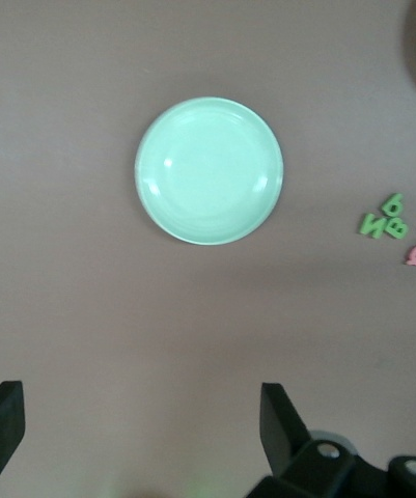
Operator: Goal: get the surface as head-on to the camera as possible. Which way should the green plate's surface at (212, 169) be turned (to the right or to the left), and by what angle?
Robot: turn it 6° left
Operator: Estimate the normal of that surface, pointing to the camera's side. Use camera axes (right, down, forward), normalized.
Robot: x=0.09, y=0.19, z=-0.98
